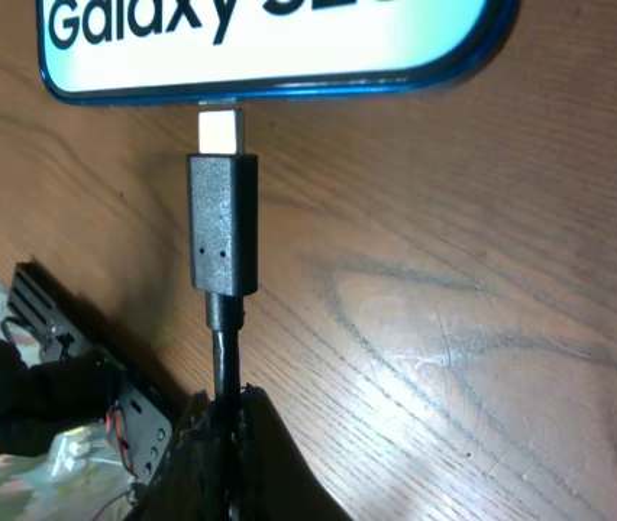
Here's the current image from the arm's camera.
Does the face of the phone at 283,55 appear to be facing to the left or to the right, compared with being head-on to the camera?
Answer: To the left
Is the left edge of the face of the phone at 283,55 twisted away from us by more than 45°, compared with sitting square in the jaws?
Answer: Nope
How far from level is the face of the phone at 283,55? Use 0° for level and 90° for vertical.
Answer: 15°
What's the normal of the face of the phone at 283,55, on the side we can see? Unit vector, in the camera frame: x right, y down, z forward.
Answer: (-0.29, 0.18, -0.94)
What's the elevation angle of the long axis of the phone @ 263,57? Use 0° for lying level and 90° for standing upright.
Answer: 12°
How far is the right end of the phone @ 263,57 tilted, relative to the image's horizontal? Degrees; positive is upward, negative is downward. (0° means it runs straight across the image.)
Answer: 1
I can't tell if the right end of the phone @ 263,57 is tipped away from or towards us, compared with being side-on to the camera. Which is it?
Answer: Towards us
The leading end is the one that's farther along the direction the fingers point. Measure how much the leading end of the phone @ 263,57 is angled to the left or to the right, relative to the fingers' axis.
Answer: To the left by 62°
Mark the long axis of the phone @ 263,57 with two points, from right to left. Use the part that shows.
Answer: 508,54 and 39,62
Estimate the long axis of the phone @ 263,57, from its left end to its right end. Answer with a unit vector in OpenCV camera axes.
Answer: (0.95, 0.18, -0.27)
